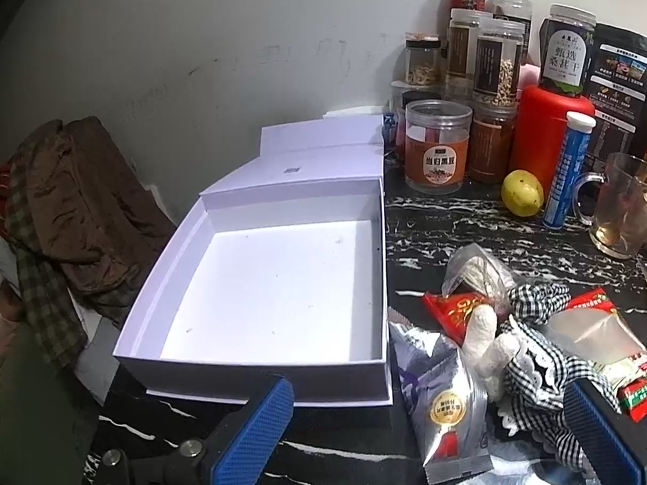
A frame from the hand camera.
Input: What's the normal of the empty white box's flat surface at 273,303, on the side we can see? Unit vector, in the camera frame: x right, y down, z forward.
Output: [-0.16, -0.77, -0.62]
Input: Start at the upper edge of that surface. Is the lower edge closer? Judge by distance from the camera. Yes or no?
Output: Yes
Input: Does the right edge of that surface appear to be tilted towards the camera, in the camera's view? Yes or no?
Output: Yes
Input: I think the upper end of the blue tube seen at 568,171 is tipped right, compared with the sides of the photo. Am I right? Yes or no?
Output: Yes
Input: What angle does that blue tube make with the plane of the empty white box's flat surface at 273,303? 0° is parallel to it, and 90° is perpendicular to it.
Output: 89 degrees
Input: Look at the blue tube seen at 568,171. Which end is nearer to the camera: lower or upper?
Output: Upper
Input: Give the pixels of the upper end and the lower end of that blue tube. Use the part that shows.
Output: 583,113 and 550,228
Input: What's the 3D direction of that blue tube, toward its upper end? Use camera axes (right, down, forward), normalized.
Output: [-0.17, -0.78, -0.61]
